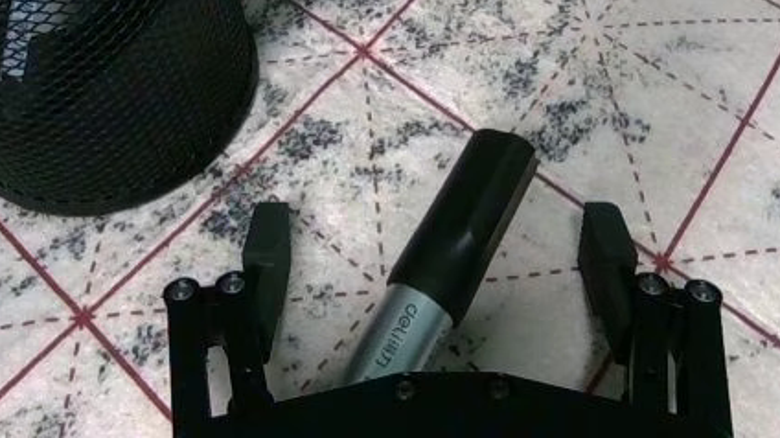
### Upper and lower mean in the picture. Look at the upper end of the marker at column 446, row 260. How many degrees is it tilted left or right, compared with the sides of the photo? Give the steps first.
Ends: upper column 515, row 134; lower column 369, row 398
Result: 29 degrees right

